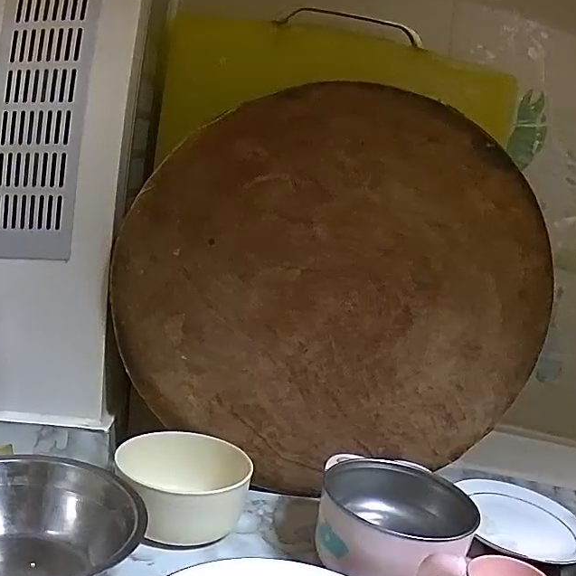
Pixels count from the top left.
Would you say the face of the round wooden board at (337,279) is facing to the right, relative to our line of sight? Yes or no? yes
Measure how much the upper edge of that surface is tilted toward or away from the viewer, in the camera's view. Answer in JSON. {"direction": "toward", "degrees": 13}
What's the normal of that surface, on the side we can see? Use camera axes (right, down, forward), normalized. x=0.11, y=0.24, z=-0.97
